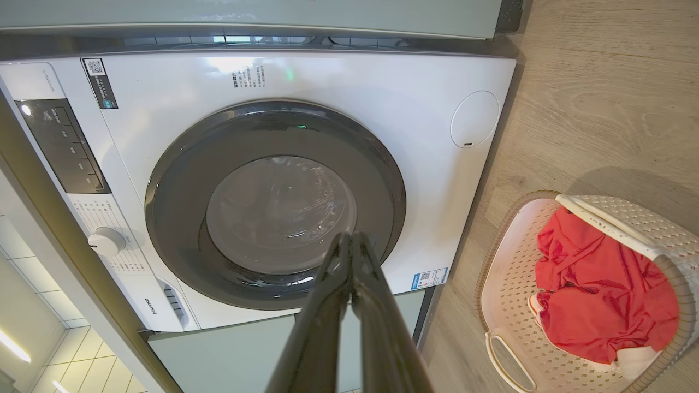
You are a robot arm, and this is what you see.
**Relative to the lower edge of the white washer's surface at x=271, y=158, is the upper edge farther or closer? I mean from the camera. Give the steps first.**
Normal (right, down, forward): [0.23, 0.50, -0.84]
Result: Closer

